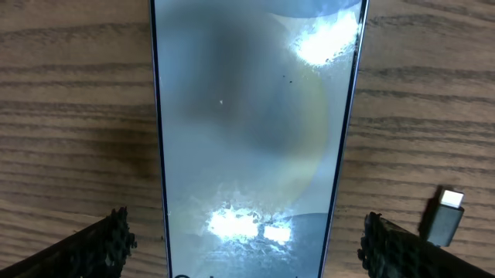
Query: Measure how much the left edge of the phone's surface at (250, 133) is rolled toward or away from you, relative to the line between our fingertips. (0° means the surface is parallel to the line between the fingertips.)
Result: away from me by 2 degrees
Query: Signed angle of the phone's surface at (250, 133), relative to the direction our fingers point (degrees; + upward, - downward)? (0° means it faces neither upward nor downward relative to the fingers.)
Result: 9
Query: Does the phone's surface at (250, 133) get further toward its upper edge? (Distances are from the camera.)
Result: no
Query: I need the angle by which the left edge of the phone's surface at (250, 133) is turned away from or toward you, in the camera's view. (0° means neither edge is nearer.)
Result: away from me by 1 degree
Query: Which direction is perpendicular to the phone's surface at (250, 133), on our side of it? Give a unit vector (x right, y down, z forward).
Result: x=-0.03, y=0.29, z=-0.96
